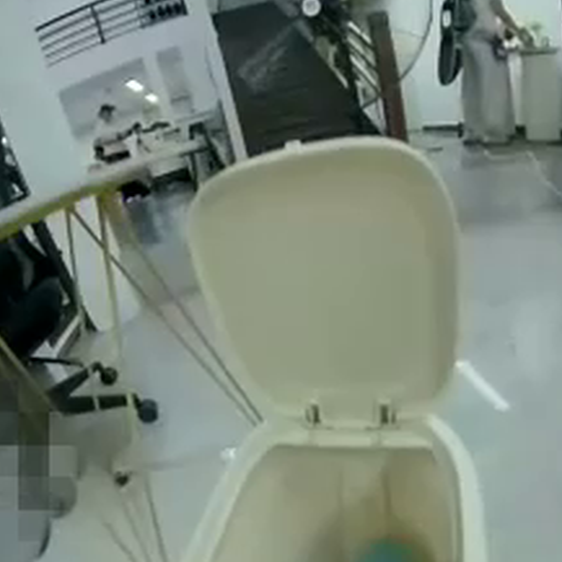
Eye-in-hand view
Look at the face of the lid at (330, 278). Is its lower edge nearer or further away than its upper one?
Further away
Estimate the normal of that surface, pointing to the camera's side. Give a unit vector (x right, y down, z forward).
x=-0.19, y=0.47, z=-0.86
